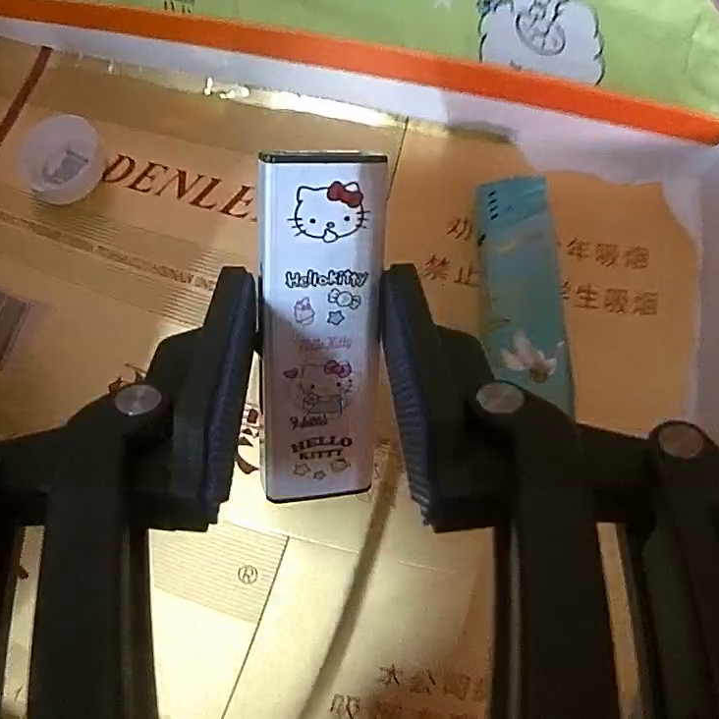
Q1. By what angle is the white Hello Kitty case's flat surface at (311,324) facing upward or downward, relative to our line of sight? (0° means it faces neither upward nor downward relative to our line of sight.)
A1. Downward by 16 degrees.

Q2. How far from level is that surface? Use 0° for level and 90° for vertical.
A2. 34 degrees.

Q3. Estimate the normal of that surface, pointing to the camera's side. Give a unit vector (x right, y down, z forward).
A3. (0.16, 0.33, -0.93)

